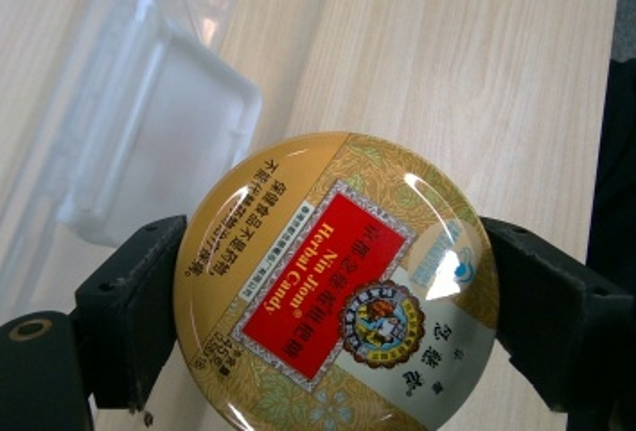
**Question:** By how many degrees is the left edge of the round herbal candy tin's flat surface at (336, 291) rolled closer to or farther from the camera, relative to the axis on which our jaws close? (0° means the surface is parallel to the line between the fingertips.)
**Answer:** 0 degrees.

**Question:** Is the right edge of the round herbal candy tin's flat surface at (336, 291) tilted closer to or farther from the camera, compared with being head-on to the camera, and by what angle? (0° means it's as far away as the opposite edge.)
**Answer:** Farther by 6 degrees.

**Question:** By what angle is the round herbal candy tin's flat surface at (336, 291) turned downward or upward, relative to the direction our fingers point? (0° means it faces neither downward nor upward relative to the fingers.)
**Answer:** Up by 22 degrees.

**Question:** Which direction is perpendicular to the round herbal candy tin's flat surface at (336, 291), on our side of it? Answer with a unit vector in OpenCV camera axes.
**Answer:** [0.06, -0.08, -1.00]

